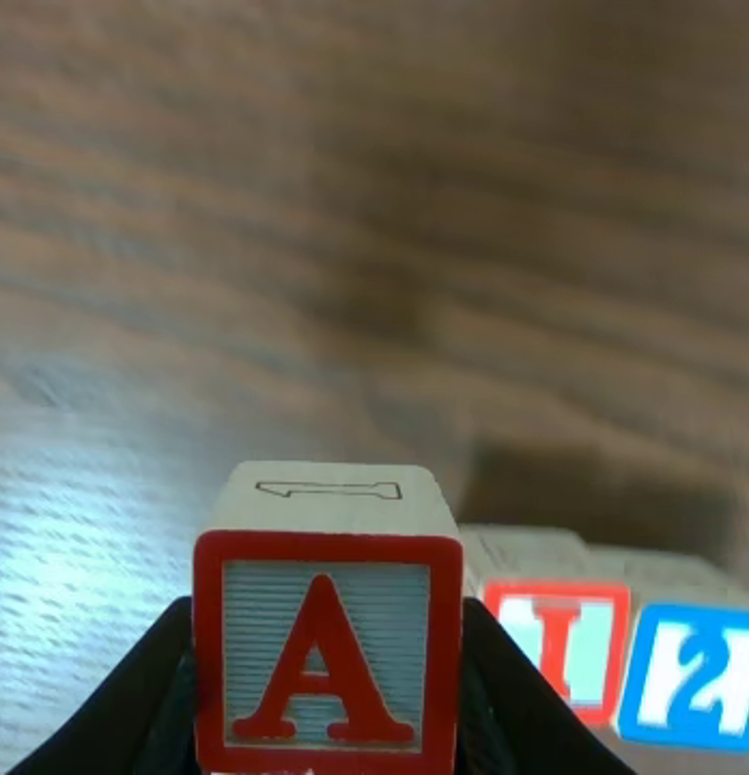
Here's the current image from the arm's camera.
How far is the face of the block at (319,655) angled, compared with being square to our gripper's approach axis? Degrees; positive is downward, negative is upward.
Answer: -22
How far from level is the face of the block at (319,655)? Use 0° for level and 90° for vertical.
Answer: 4 deg
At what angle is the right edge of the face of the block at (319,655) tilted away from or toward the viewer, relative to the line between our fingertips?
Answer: Toward the viewer by 1 deg
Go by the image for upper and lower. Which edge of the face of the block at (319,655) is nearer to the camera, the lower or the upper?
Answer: The upper edge
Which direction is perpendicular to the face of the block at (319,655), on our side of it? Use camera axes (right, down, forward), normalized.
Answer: [0.07, 0.07, -0.99]
